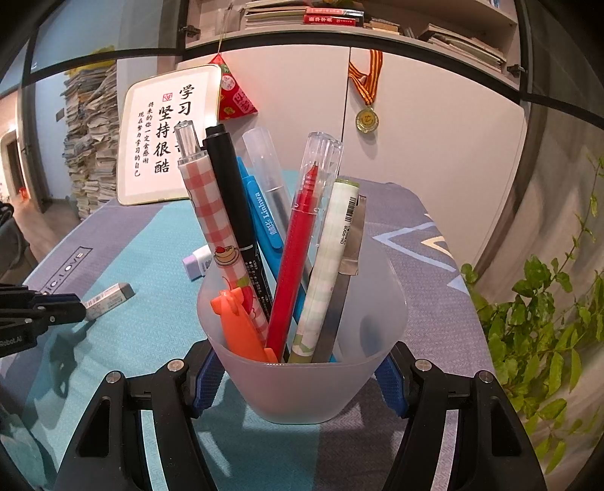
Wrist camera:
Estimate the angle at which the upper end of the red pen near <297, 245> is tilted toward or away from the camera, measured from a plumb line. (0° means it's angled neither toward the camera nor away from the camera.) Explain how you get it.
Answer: Ends: upper <323, 133>; lower <272, 358>
Axis, lower to upper (right, down, forward): x=0.22, y=-0.97, z=-0.13
Up: x=0.06, y=-0.80, z=-0.60
Result: Away from the camera by 29 degrees.
